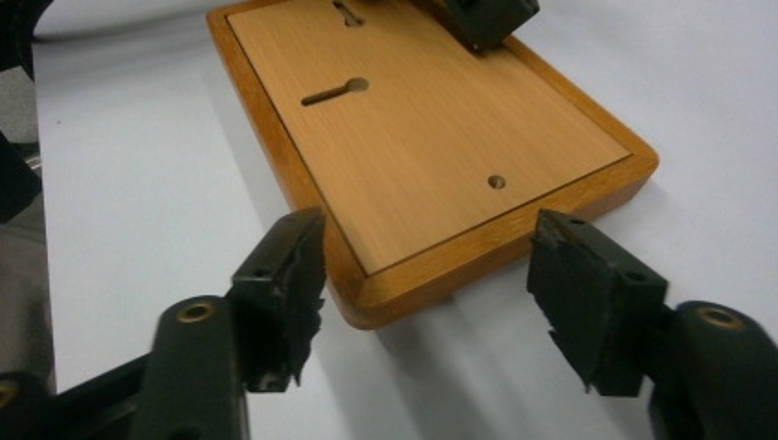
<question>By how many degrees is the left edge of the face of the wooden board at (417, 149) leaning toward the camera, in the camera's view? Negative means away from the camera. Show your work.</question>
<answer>Normal (right, down, forward): [-0.05, -0.54, -0.84]
Result: 0</answer>
